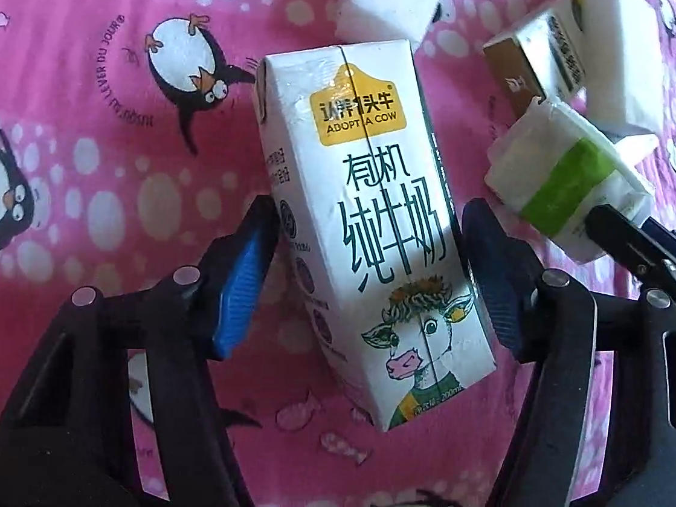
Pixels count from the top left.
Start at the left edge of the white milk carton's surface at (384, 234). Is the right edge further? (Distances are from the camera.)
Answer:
Yes.
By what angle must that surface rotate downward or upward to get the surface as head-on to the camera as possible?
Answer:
Turn it upward by 4°.
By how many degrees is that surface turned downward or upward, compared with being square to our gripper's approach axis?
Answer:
Upward by 30°.
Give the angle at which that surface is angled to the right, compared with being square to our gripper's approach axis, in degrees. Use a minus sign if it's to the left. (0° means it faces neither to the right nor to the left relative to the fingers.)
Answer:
20
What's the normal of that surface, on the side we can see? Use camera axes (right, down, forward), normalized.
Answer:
(0.23, 0.12, -0.97)
